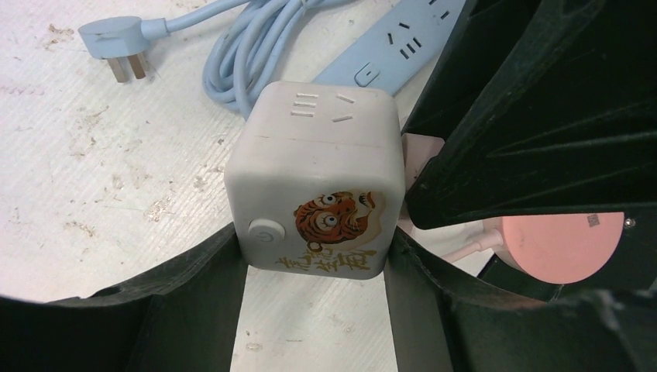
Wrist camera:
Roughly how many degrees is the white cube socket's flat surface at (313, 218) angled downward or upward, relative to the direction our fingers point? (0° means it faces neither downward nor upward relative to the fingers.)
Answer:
upward by 11°
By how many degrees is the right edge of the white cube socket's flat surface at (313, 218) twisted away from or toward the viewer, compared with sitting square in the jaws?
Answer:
toward the viewer by 2°
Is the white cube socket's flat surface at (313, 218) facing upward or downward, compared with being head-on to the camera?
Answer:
downward
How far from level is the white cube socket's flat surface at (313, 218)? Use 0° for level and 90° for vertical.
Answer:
40°
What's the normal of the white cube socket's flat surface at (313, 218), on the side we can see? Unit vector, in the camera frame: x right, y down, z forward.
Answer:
[-0.05, 0.63, -0.77]
